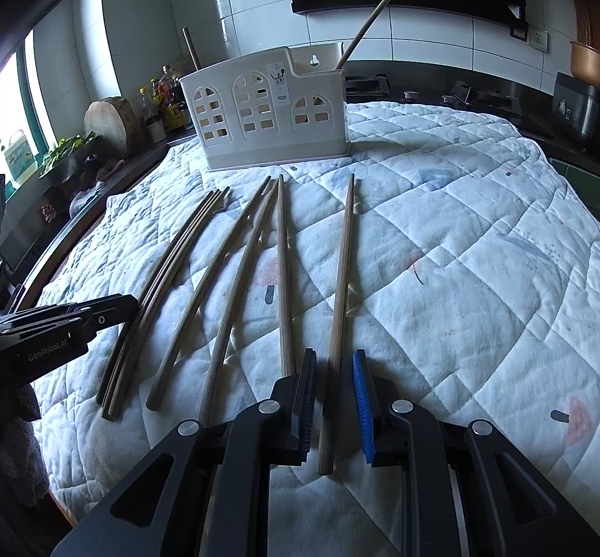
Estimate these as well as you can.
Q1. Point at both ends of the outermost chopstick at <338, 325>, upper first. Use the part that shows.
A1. <352, 174> and <322, 475>

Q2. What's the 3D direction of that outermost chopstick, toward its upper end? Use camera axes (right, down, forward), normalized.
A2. x=0.17, y=-0.75, z=0.64

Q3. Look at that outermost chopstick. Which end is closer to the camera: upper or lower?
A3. lower

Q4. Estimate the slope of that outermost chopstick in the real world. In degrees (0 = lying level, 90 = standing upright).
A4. 0 deg

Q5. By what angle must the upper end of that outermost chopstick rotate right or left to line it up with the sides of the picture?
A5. turn it left by 6 deg

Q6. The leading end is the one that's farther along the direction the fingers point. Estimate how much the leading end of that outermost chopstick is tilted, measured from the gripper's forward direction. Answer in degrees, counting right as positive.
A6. 7

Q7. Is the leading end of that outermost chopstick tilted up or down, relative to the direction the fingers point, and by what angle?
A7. up by 37 deg

